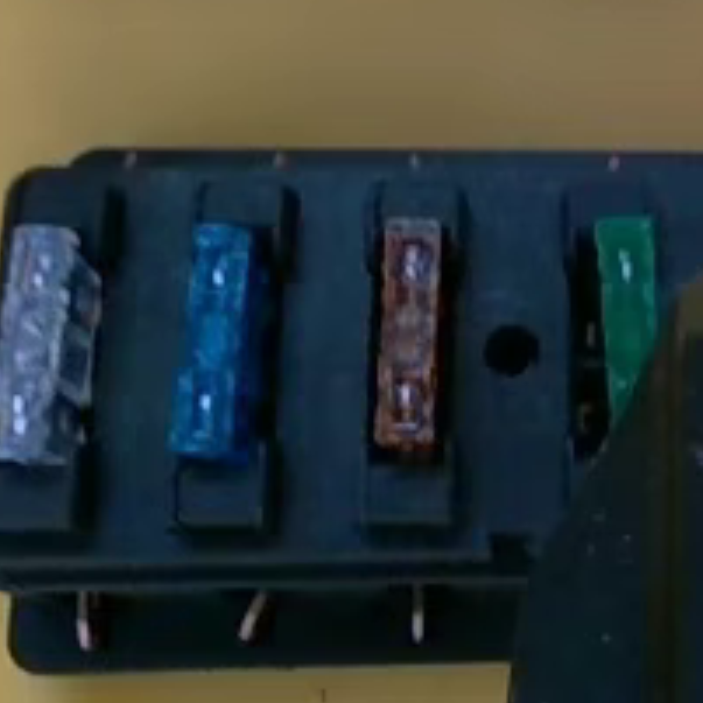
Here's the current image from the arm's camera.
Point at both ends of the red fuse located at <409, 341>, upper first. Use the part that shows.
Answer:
<414, 221> and <404, 463>
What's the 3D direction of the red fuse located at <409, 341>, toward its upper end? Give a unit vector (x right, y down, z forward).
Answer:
[0.04, -0.96, 0.27]
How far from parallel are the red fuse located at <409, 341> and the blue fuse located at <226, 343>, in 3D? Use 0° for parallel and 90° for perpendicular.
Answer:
0 degrees
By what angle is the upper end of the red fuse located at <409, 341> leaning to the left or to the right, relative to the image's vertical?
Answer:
2 degrees to the right
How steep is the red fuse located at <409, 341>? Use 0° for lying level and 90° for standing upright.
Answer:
5 degrees
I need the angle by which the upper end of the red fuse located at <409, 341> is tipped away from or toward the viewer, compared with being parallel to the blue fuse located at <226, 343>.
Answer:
0 degrees
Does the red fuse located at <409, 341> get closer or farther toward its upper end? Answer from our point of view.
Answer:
farther
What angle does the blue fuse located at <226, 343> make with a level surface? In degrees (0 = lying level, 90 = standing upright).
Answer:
5 degrees
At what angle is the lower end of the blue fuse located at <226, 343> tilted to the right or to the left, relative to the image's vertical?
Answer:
6 degrees to the left
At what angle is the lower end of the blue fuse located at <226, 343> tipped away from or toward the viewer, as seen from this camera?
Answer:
16 degrees toward the viewer
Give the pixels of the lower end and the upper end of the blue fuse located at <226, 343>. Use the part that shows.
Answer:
<214, 463> and <238, 225>
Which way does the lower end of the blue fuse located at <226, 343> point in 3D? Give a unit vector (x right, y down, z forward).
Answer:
[-0.05, 0.96, -0.27]
